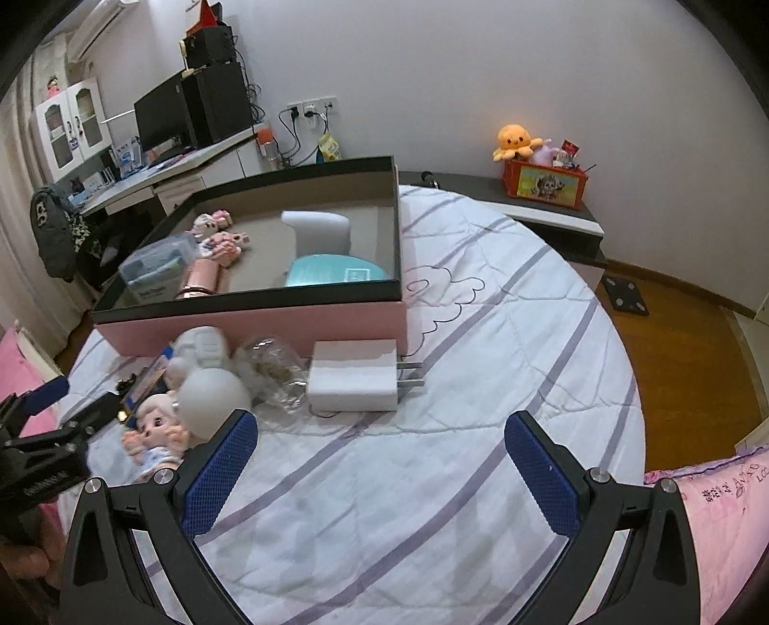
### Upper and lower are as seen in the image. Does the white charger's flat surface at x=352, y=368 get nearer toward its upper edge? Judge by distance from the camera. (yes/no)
no

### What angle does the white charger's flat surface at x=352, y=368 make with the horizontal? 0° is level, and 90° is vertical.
2°

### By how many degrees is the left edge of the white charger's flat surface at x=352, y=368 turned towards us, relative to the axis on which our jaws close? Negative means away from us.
-4

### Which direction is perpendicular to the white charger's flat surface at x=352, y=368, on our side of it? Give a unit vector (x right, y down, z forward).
(-0.05, -0.68, -0.73)

